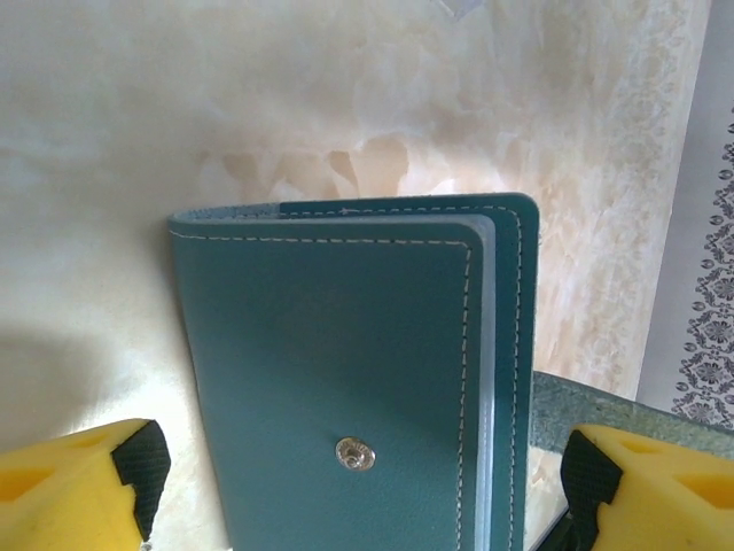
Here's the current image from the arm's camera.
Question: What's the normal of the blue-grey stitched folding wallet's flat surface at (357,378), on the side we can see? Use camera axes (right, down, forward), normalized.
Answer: [-0.39, 0.31, -0.86]

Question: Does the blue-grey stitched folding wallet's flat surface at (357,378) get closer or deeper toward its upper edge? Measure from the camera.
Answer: closer

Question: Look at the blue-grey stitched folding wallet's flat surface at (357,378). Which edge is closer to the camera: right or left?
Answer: the right edge

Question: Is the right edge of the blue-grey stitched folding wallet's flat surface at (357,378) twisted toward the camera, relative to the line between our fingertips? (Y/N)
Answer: Y

